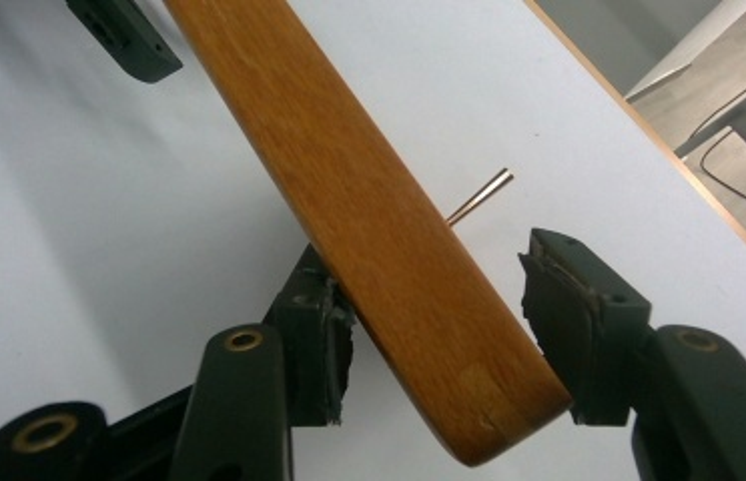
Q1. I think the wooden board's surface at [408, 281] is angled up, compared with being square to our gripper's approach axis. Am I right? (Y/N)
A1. Y

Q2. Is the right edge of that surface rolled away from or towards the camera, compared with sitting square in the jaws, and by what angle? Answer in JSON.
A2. {"direction": "none", "degrees": 0}

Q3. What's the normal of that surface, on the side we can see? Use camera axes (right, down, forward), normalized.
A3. (-0.06, -0.23, -0.97)

